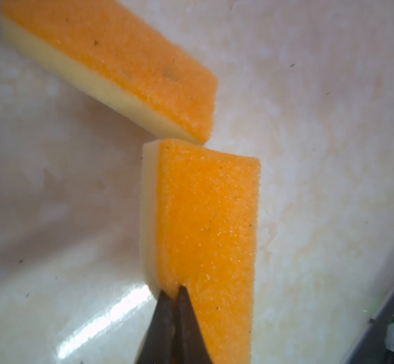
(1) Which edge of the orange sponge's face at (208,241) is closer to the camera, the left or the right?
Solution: The left edge.
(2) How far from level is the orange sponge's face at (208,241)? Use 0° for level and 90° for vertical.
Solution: 9°.
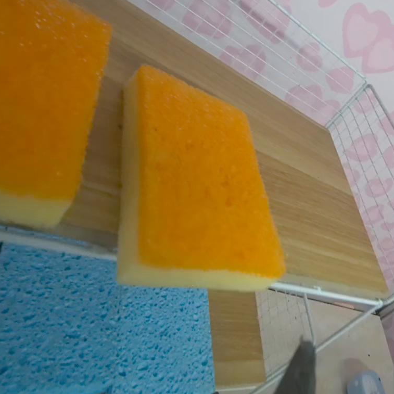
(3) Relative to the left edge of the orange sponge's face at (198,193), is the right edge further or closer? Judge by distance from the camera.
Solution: Further.
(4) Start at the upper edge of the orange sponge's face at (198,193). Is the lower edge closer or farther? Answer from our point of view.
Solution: Closer.
